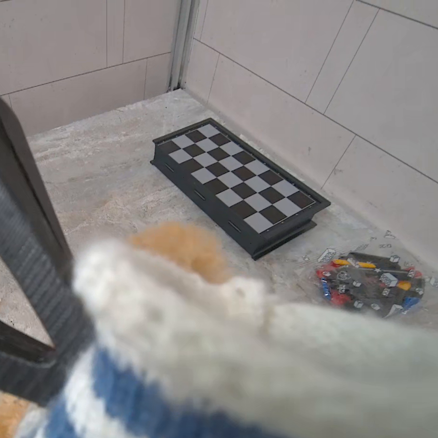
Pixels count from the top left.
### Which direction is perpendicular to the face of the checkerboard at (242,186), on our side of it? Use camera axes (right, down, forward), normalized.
[0.24, -0.73, -0.64]

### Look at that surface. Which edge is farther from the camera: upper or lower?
upper

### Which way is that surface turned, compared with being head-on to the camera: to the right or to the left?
right

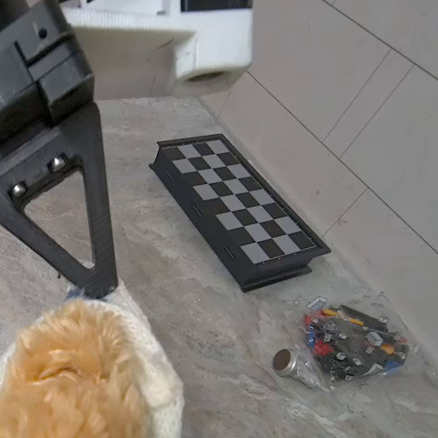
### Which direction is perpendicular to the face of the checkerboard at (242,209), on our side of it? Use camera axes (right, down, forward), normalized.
[0.41, -0.72, -0.56]

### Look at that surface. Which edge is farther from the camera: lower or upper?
upper

